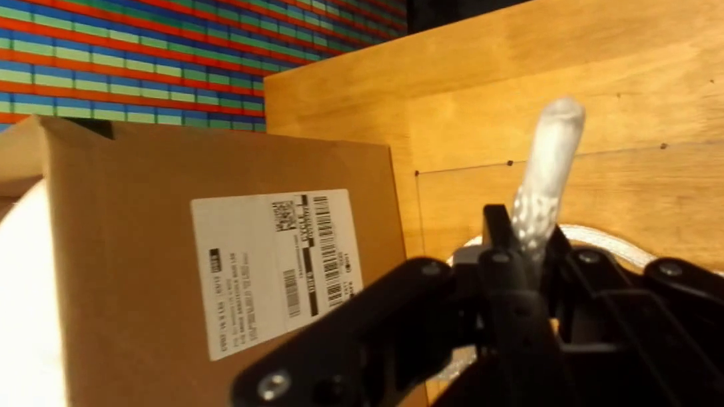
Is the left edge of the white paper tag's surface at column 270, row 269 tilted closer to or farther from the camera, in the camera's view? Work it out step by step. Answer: Normal (right, down, forward): (0.77, -0.16, -0.62)
Result: Closer to the camera
